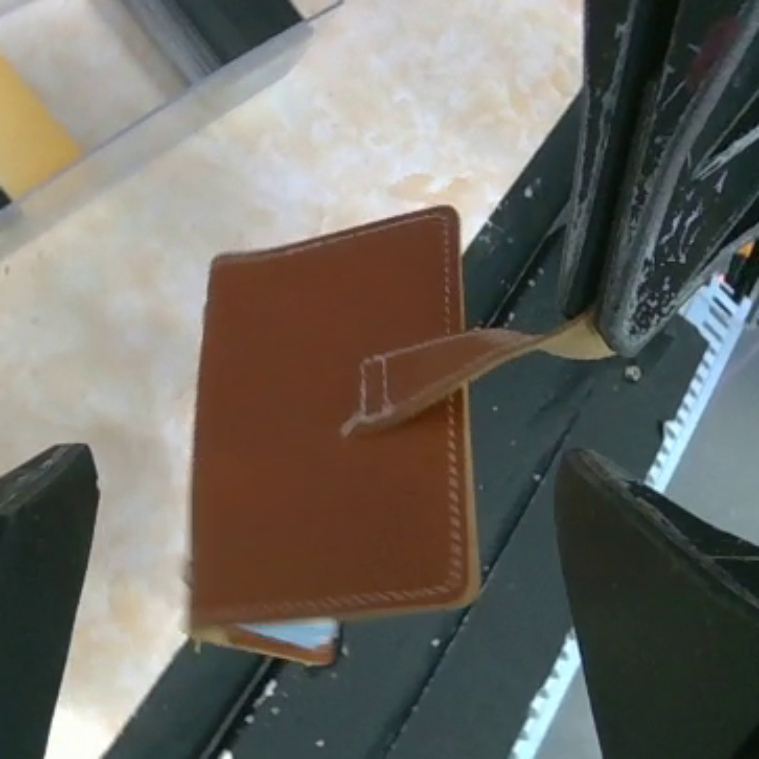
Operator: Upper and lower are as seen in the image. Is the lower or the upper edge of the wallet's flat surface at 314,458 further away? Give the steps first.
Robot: Normal (right, down, forward): (-0.36, -0.42, -0.83)
Result: the upper edge
